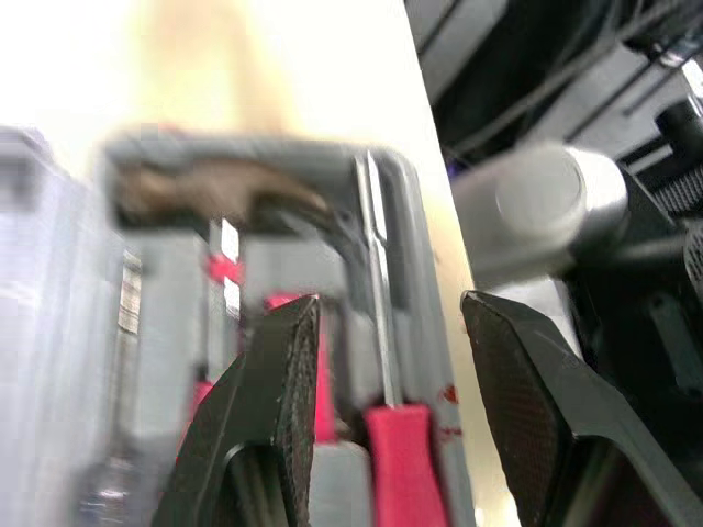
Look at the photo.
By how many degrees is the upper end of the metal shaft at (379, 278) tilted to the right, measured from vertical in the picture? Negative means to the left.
-6
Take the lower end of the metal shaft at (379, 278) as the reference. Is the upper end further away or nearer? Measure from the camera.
Further away.
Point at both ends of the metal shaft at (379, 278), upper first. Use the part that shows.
(367, 153) and (392, 405)
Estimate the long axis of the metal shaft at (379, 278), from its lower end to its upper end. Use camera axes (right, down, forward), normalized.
(-0.07, -0.94, 0.34)
